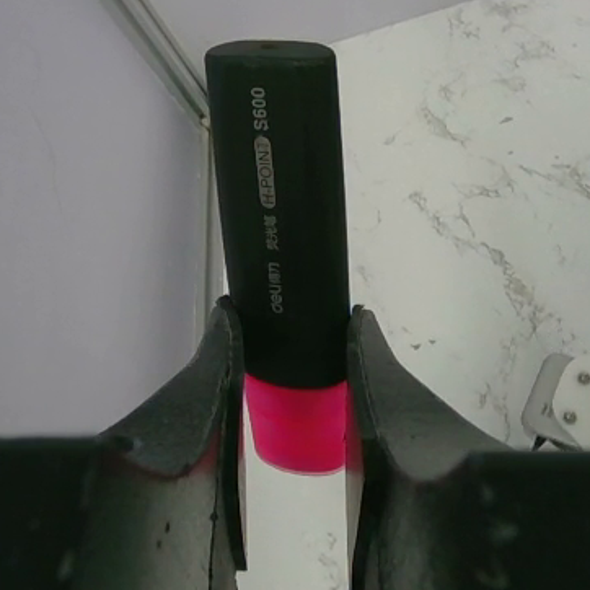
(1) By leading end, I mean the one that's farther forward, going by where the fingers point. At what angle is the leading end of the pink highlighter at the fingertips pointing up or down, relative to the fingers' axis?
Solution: 66 degrees up
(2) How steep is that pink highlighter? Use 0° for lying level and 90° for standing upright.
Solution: 53 degrees
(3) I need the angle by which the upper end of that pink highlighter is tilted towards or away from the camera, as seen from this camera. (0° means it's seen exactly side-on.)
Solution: 30 degrees towards the camera
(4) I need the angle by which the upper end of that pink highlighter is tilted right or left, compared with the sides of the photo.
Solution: 5 degrees left
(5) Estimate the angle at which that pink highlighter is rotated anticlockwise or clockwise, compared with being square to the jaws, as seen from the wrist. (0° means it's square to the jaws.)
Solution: 3 degrees anticlockwise
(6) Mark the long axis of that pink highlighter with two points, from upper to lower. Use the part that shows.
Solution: (269, 40) and (304, 474)
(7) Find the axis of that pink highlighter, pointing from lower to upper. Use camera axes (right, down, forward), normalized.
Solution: [-0.07, -0.86, -0.51]
